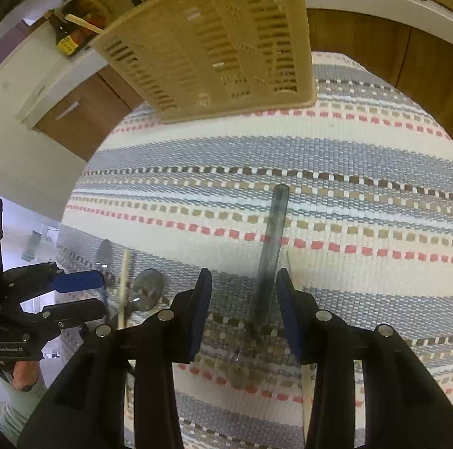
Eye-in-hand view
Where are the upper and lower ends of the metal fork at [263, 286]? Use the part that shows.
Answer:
[285, 184] and [236, 385]
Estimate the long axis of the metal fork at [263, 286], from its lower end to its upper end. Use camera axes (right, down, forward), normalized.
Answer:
x=0.24, y=-0.96, z=0.15
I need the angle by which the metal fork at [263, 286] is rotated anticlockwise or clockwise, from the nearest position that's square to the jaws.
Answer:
clockwise by 14°
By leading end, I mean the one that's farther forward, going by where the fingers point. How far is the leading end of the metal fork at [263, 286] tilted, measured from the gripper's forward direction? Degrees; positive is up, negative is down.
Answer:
66
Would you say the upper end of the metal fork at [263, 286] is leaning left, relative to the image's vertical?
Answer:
nope
